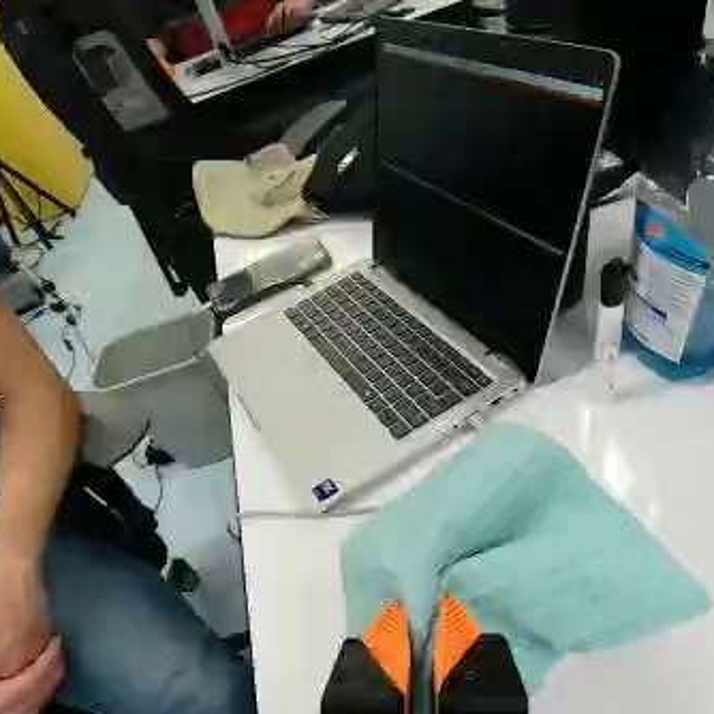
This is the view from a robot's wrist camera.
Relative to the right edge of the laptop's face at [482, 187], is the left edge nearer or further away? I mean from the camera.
Further away
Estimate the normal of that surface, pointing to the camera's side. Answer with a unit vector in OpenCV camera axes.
[-0.90, 0.18, -0.40]
